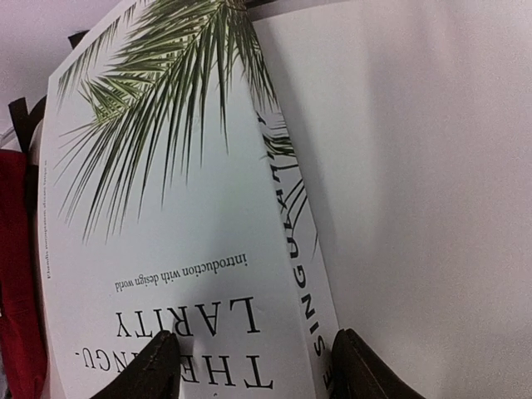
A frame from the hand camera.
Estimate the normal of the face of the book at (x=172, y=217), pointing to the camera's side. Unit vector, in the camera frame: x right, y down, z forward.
x=-0.41, y=-0.13, z=-0.90
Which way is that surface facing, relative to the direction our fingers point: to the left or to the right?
left
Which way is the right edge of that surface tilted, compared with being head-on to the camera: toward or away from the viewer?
toward
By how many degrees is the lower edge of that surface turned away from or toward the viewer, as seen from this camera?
6 degrees toward
